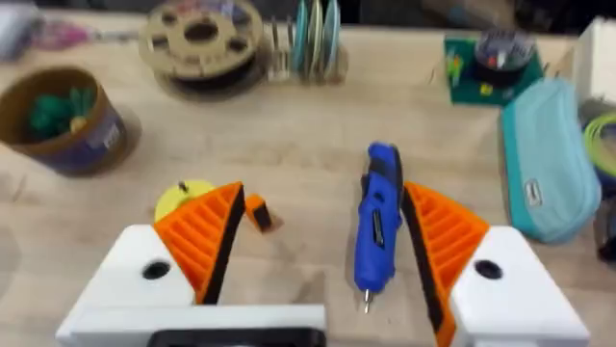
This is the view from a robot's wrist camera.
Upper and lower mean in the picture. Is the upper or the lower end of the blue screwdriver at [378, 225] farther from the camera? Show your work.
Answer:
Ends: upper [389, 143]; lower [367, 313]
Axis, lower to upper (right, down, forward): [0.22, -0.86, 0.47]
Result: Upper
